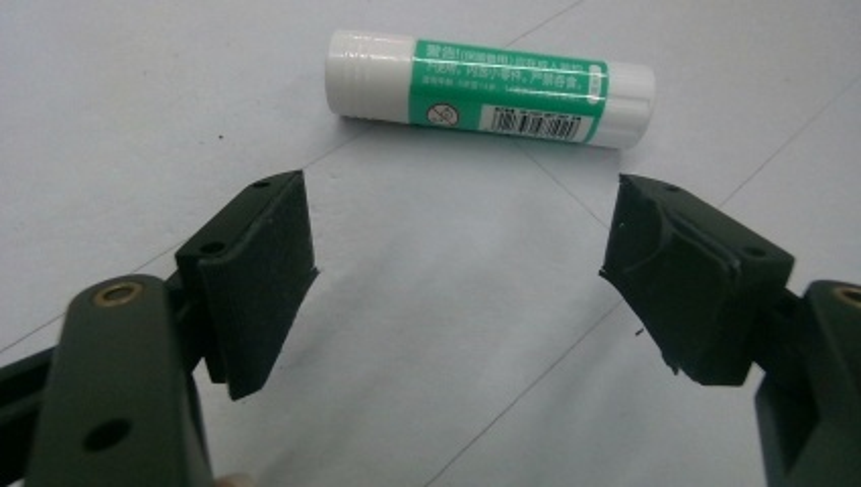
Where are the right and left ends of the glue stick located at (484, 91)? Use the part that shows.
(650, 115) and (325, 69)

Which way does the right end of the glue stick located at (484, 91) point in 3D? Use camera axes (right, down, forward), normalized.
x=0.99, y=0.15, z=-0.03

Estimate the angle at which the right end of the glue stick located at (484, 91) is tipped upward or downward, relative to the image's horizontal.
8° down

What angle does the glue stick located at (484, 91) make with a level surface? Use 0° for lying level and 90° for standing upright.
1°

